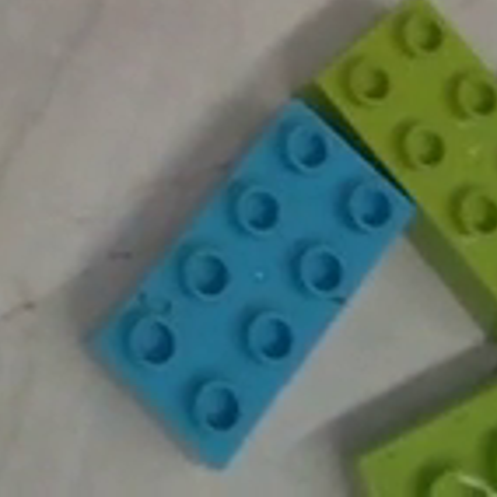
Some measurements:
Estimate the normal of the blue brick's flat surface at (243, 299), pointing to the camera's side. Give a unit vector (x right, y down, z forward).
(0.25, -0.07, -0.97)
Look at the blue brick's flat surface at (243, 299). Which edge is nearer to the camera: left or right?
The left edge
